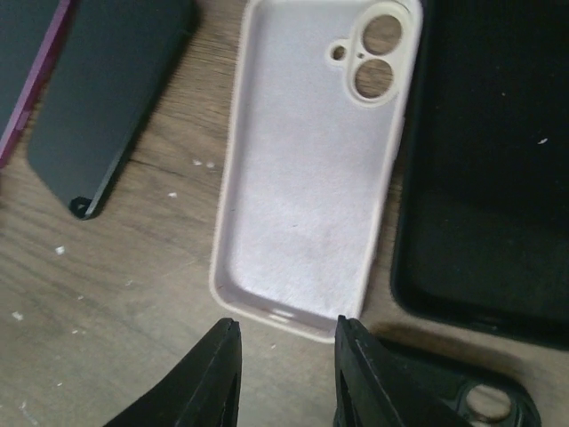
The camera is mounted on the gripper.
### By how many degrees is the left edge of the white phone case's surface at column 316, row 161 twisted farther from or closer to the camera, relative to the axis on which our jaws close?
21° farther

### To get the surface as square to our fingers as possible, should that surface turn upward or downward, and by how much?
turn it 19° down

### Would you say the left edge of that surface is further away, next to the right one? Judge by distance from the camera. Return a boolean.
true

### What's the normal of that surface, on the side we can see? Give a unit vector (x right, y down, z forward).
x=-0.37, y=0.09, z=-0.93

